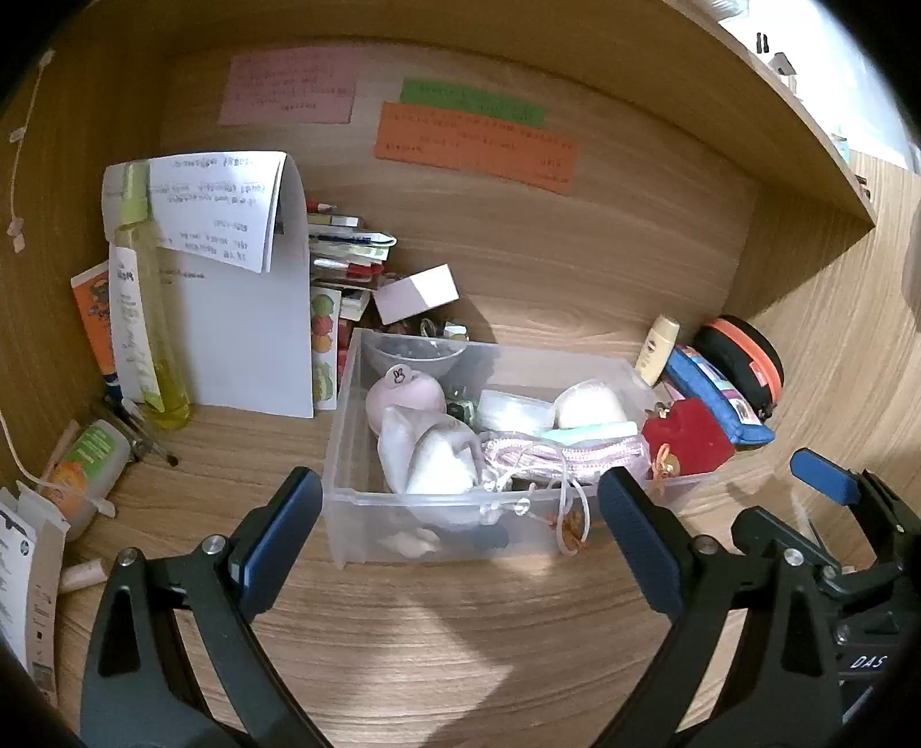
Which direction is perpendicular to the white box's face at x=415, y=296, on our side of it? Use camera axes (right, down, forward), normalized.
(0.12, 0.30, -0.95)
